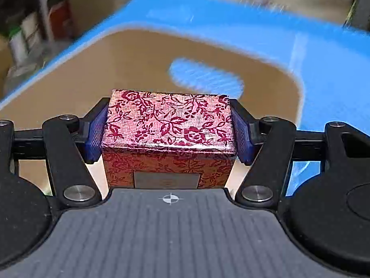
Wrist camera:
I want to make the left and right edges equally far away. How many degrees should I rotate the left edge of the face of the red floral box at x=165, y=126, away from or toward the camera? Turn it away from the camera by 4°
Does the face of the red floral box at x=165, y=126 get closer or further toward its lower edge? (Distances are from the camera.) Closer
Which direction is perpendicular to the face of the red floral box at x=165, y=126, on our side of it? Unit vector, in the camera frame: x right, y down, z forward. x=0.09, y=-0.61, z=-0.78
